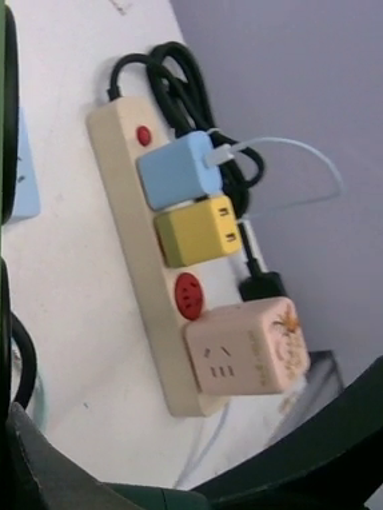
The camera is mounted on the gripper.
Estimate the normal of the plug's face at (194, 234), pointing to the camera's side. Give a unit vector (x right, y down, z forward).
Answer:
x=-0.46, y=0.20, z=-0.87
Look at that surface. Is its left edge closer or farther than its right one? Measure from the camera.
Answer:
farther
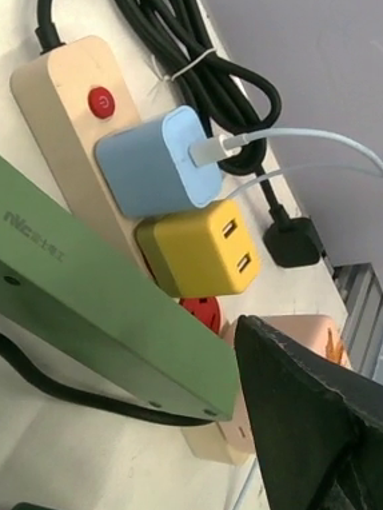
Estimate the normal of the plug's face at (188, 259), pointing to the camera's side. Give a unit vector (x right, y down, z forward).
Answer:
x=-0.49, y=0.52, z=-0.70
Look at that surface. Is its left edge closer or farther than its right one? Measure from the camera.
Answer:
farther
